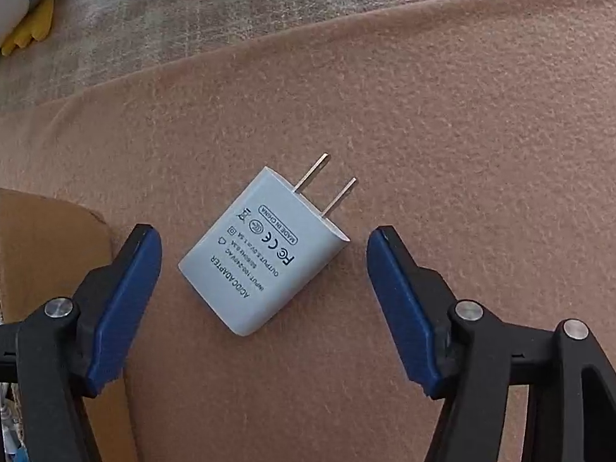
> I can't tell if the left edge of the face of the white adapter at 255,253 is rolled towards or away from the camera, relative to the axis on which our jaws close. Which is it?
Away
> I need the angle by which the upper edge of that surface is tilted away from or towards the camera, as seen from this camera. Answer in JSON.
{"direction": "none", "degrees": 0}
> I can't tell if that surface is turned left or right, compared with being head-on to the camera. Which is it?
Left
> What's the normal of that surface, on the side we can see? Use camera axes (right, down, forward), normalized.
(-0.23, -0.04, -0.97)
